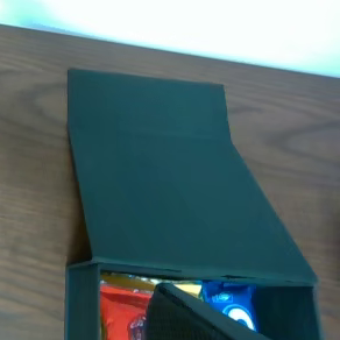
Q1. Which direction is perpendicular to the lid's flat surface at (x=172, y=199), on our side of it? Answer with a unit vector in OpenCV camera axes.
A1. (0.41, -0.67, -0.61)

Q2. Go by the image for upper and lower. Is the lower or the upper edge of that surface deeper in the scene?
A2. Upper

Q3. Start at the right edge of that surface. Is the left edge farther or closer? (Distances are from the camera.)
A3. Closer

